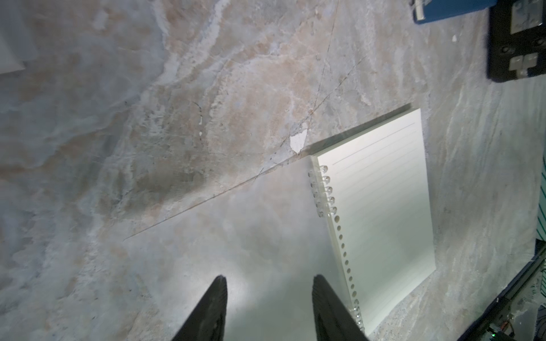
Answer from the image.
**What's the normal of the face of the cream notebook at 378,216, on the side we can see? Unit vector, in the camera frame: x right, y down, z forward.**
(0.39, 0.14, -0.91)

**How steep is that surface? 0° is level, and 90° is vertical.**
1 degree.

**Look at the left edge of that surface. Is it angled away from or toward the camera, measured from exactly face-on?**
Toward.

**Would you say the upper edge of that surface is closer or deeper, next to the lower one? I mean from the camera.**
Closer.

